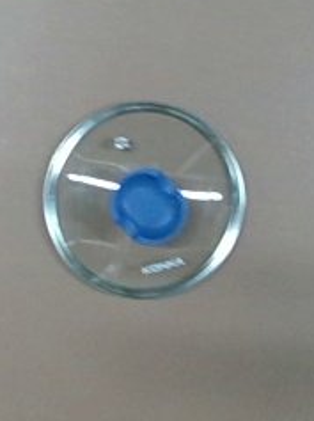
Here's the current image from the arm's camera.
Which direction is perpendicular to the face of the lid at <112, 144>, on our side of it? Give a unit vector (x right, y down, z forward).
x=0.12, y=0.09, z=-0.99
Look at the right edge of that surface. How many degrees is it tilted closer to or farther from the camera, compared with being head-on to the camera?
Farther by 3 degrees.
